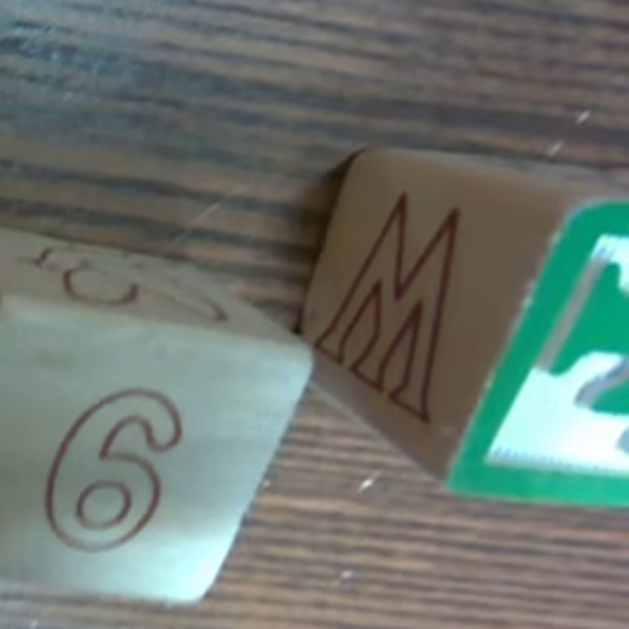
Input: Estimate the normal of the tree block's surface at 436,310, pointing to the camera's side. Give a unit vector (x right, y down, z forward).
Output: x=-0.82, y=-0.10, z=-0.56
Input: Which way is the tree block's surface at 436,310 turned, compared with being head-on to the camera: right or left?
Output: Left
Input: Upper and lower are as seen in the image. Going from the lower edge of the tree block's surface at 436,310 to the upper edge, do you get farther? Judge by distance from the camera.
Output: Yes
